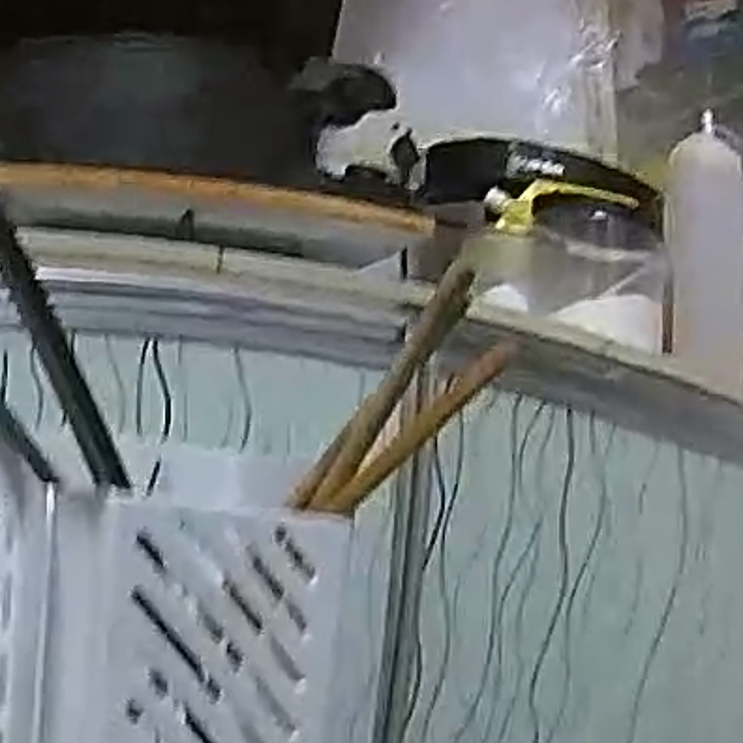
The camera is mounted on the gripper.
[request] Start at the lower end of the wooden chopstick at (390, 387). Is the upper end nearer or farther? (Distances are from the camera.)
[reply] nearer
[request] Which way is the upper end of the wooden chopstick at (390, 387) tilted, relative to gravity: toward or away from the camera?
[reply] toward the camera
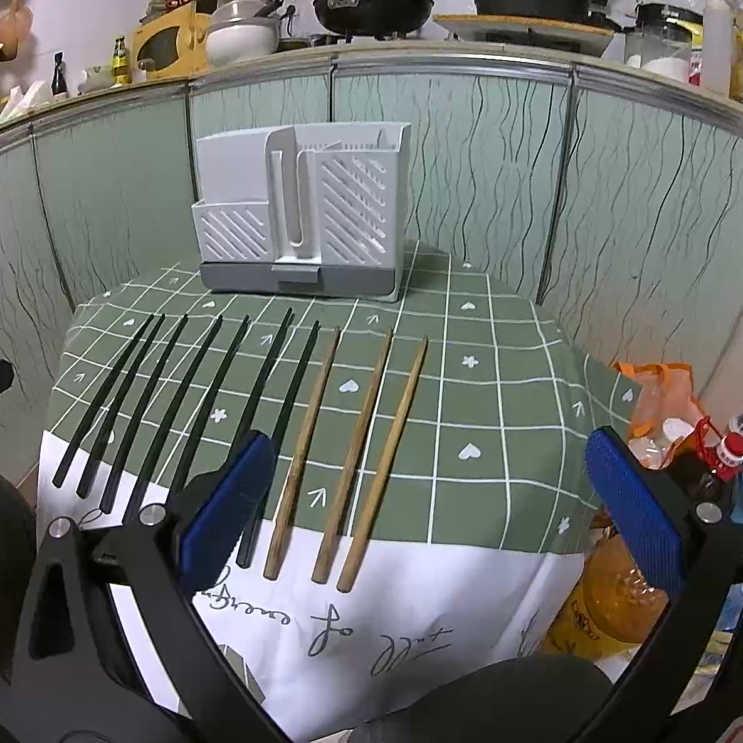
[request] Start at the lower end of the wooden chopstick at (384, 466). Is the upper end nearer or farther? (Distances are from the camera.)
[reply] farther
